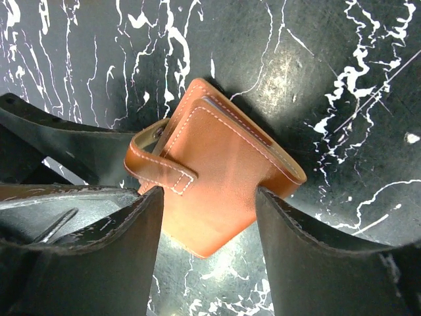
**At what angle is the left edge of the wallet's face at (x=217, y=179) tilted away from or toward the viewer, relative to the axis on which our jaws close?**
away by 17°

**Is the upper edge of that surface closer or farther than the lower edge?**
closer

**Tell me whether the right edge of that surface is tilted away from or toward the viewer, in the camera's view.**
toward

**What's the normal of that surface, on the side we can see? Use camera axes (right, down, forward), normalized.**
x=-0.30, y=0.45, z=-0.84

